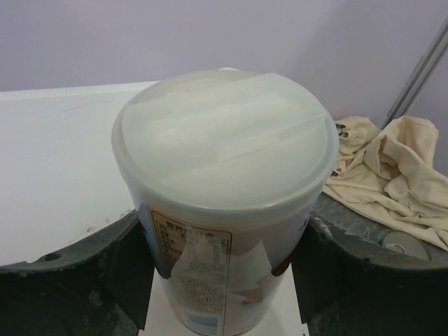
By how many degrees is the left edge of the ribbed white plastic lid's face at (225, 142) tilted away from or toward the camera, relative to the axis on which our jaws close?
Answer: 3 degrees toward the camera
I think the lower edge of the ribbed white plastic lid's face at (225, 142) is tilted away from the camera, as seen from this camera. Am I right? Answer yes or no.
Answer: No
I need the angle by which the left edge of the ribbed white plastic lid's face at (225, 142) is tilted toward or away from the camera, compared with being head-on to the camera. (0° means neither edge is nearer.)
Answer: 4 degrees toward the camera
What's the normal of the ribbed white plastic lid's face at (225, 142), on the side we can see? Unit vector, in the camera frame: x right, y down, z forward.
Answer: x=0.05, y=-0.65, z=-0.76
